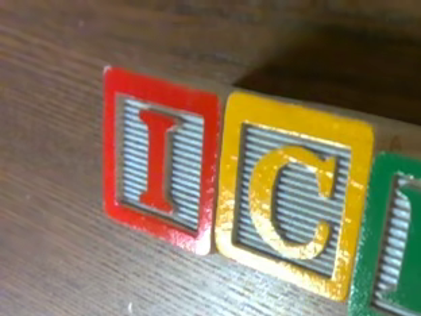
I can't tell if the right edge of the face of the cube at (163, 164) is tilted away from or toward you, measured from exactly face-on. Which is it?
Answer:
Toward.
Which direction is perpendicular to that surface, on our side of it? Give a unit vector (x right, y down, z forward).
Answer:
x=-0.75, y=0.05, z=-0.66
